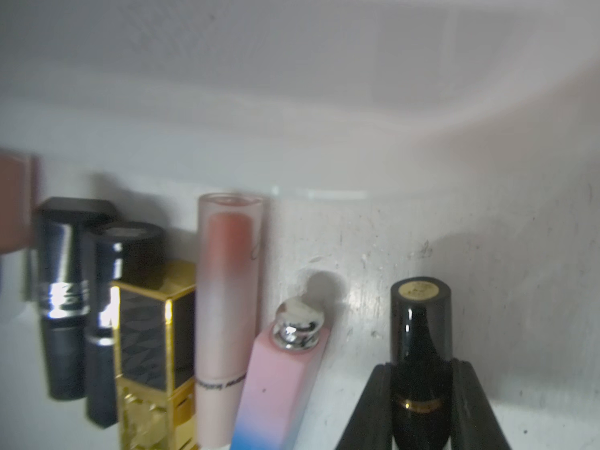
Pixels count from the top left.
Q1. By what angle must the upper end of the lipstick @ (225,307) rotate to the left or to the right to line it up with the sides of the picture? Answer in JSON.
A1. {"turn": "left", "degrees": 3}

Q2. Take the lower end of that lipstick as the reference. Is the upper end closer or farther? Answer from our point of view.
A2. closer

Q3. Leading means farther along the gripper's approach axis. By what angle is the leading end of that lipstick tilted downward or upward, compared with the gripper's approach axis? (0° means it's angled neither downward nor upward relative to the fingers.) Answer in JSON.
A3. {"direction": "up", "degrees": 74}

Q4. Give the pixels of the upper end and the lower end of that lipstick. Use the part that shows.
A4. (232,193) and (217,448)

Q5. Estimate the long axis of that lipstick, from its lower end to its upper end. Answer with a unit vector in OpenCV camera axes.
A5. (0.10, -0.96, -0.26)

